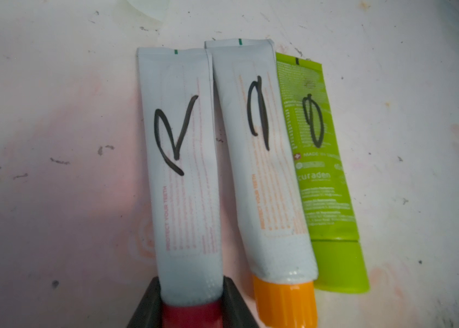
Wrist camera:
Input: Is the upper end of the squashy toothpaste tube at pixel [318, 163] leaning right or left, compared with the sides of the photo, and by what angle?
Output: Left by 11 degrees.
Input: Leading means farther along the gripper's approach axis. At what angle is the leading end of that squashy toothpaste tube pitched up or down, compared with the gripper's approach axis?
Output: Up by 42 degrees.
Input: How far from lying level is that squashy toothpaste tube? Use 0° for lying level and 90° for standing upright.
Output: 8 degrees.
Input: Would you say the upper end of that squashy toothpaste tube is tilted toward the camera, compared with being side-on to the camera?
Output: No.
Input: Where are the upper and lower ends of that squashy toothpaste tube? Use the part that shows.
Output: [293, 44] and [344, 292]
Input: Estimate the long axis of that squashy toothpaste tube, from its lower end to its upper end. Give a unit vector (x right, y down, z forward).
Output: [-0.03, -0.91, 0.41]
